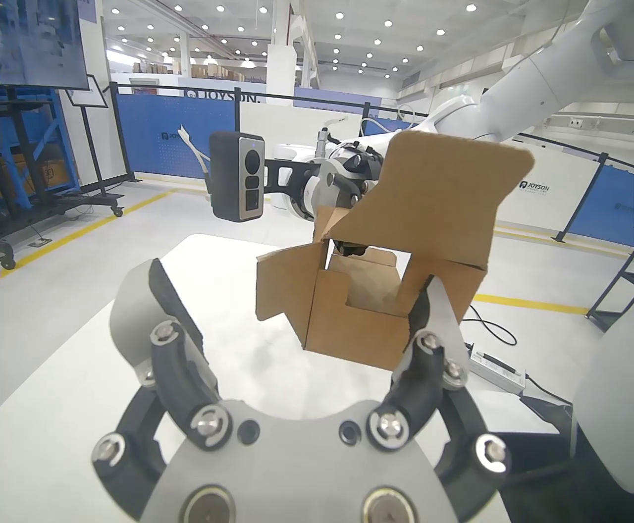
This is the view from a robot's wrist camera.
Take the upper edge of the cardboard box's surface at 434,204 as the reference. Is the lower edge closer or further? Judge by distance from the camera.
Further.
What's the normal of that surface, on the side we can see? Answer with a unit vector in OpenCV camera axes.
(-0.26, 0.84, -0.48)
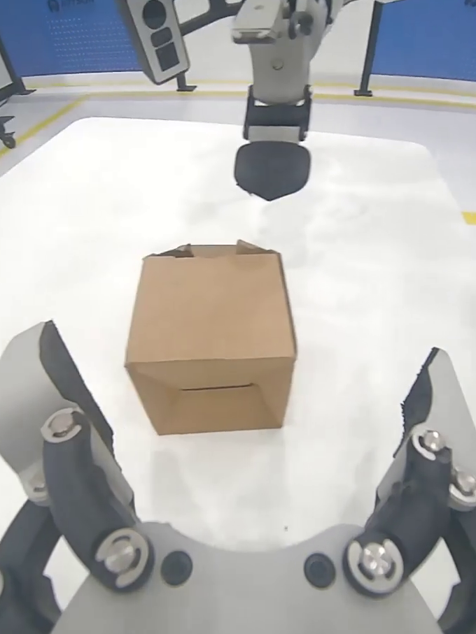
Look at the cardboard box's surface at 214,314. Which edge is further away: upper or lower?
The upper edge.
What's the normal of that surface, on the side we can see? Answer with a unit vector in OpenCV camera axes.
(-0.01, -0.66, -0.75)
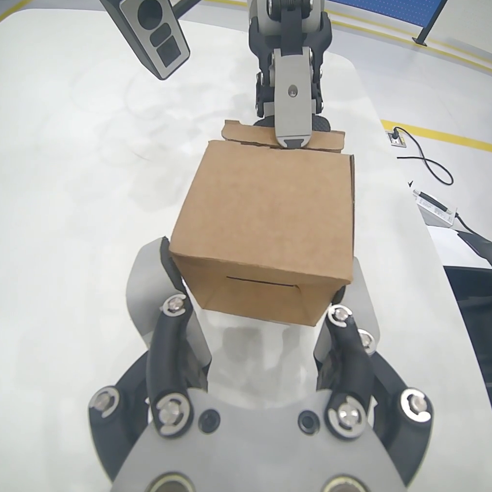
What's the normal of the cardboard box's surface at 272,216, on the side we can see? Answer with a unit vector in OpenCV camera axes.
(-0.03, -0.48, -0.88)
